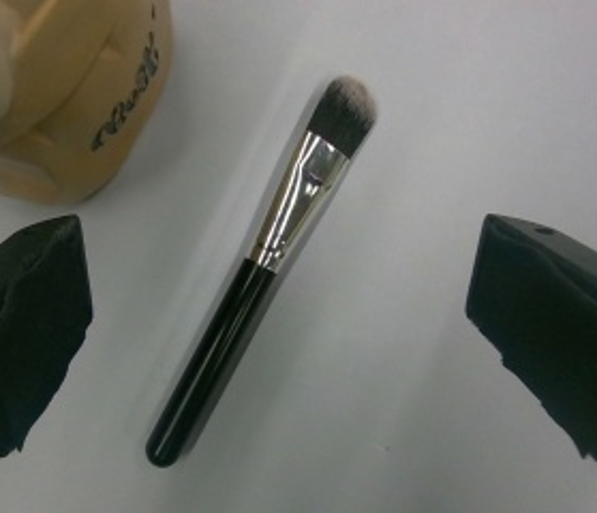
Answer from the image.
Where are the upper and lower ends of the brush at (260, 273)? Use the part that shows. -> (359, 81) and (160, 468)
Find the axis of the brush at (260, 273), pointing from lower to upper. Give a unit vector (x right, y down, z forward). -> [0.45, -0.89, 0.08]
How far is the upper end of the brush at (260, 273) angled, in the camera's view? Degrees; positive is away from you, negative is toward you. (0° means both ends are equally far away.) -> 1
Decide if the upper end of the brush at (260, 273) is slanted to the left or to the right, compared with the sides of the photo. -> To the right
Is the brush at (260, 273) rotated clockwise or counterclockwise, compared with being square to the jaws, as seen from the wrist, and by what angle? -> 28 deg clockwise
